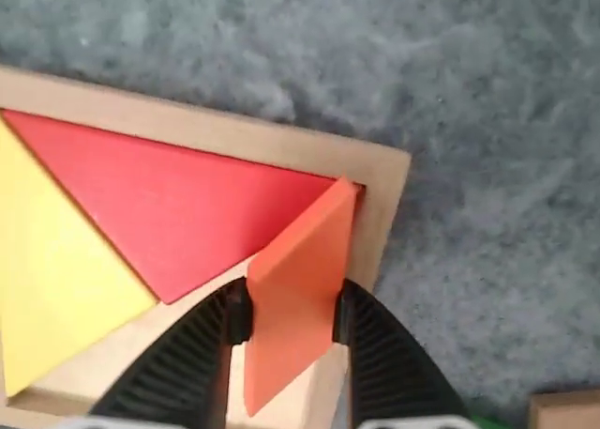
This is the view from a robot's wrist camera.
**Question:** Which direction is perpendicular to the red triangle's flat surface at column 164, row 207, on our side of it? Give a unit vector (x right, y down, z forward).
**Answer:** (-0.03, 0.32, -0.95)

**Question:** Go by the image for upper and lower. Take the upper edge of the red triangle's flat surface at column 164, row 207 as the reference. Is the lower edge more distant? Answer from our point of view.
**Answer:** Yes.

